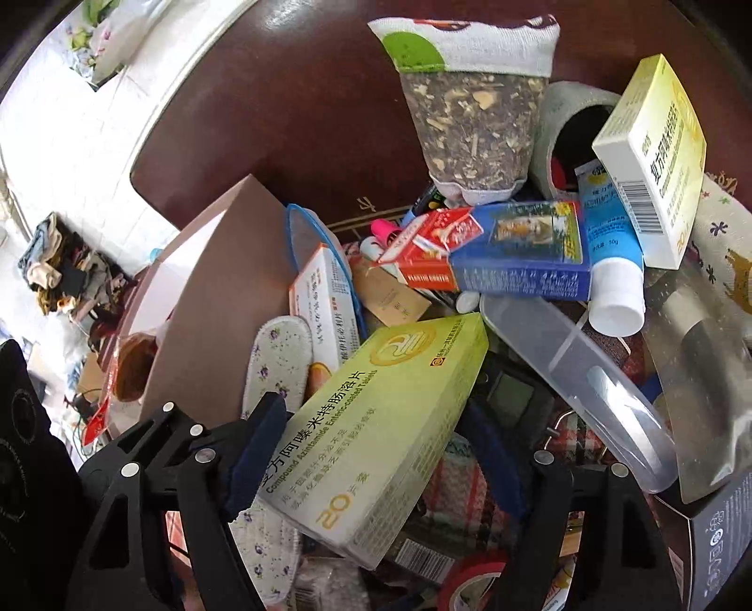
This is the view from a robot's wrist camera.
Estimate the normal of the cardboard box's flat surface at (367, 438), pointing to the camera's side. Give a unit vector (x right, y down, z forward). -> (-0.34, -0.87, -0.35)
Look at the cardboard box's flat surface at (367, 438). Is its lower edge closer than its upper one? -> yep
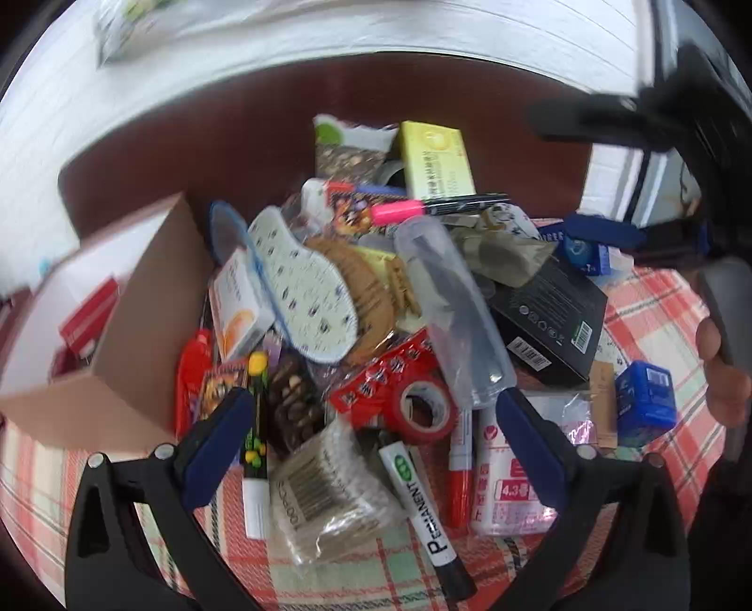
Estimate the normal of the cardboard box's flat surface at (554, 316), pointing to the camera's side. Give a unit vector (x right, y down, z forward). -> (0.09, -0.49, -0.87)
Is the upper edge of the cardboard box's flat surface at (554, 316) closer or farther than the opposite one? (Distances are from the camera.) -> farther
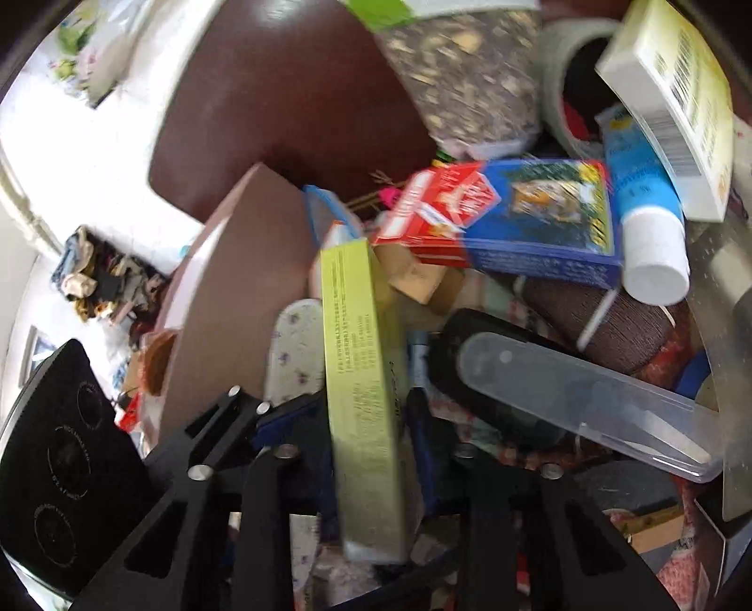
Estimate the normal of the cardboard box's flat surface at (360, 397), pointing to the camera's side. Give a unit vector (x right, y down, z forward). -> (-0.28, -0.33, -0.90)
